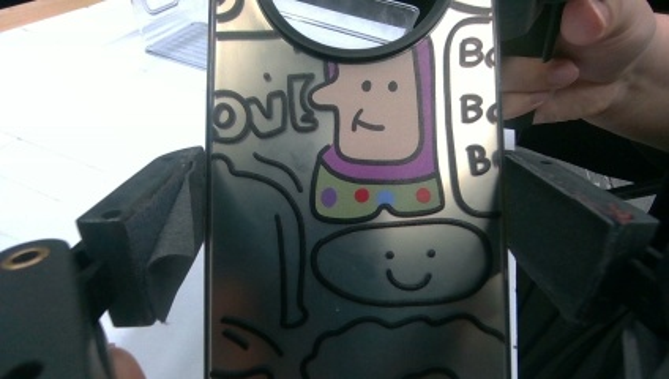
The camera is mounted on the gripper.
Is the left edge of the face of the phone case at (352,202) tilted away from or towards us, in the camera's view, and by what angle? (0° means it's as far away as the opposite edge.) 3 degrees towards
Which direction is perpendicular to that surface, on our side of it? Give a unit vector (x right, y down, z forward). [0.00, -0.03, -1.00]
